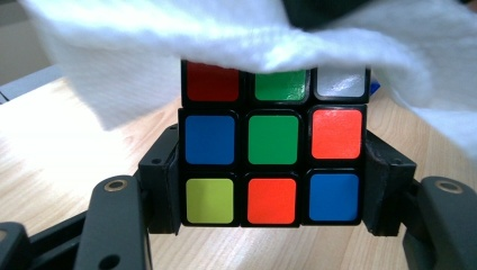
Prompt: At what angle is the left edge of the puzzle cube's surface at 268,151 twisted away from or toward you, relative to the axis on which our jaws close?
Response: away from me by 2 deg

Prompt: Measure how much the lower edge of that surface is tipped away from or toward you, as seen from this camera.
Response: away from me by 10 deg

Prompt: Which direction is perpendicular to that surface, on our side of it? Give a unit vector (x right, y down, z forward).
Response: (-0.03, 0.11, -0.99)

